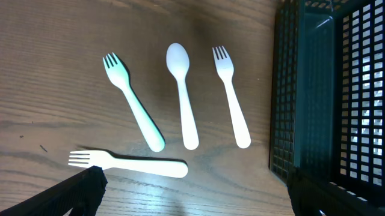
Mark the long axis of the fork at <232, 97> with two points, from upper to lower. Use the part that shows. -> <219, 45> and <245, 148>
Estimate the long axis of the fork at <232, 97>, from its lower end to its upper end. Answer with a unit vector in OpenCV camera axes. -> x=-0.25, y=-0.97, z=0.00
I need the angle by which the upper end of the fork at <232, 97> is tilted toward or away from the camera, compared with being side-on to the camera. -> 0 degrees
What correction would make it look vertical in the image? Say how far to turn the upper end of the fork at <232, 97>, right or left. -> turn it right by 14 degrees
